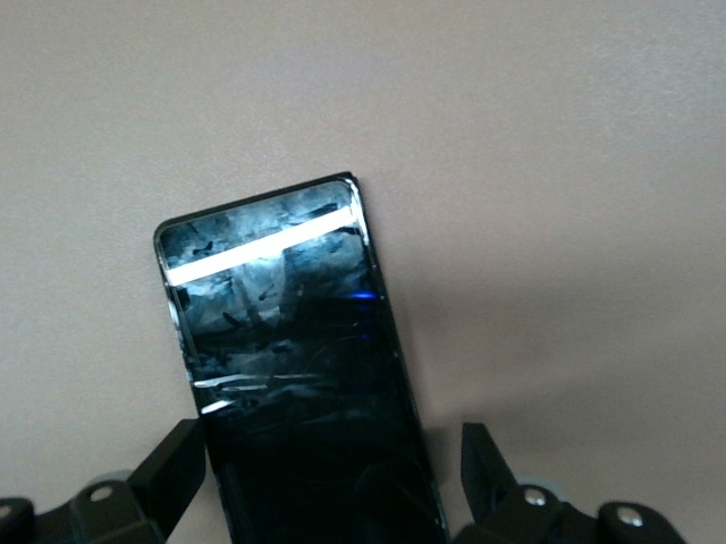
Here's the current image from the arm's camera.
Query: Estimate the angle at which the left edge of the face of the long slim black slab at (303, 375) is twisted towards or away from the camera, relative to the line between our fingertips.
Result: 0 deg
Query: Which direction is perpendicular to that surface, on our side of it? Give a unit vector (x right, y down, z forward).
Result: [0.00, 0.01, -1.00]
